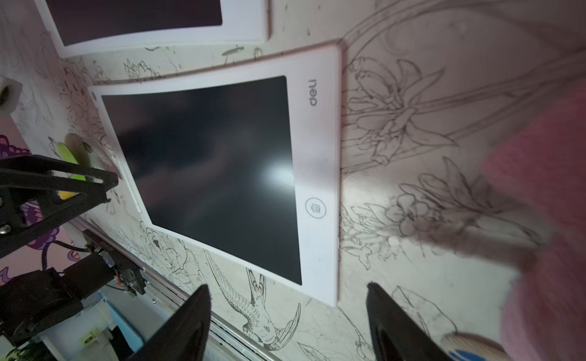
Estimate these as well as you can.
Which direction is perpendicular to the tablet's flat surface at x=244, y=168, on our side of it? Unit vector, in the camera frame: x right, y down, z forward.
[-0.45, 0.40, -0.79]

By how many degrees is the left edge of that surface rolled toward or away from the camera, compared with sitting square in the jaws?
away by 28 deg

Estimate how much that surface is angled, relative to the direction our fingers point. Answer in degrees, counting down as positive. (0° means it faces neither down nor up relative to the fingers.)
1

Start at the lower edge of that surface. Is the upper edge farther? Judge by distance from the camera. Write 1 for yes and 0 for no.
0

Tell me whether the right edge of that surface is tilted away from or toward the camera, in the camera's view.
toward

